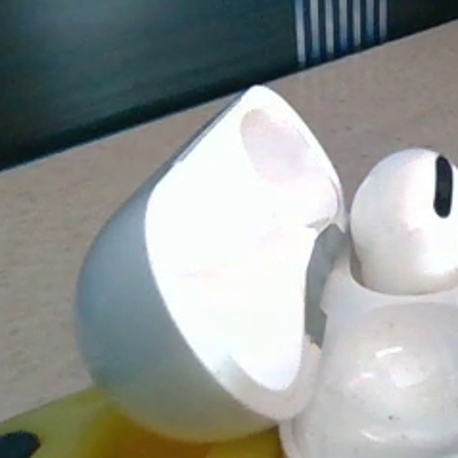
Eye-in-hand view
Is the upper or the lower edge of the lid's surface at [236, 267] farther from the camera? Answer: upper
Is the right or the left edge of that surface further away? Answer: right
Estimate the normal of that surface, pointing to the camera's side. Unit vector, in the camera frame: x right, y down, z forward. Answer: x=0.78, y=-0.48, z=-0.40
